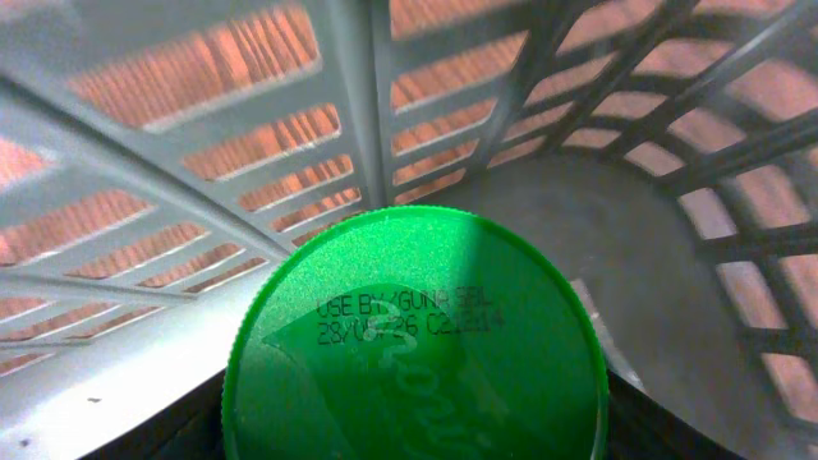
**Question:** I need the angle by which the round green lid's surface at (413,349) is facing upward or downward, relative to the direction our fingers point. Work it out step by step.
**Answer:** Normal (right, down, forward): (0.01, -0.23, -0.97)
Fingers: (0.01, -0.44, 0.90)
Result: 39° up

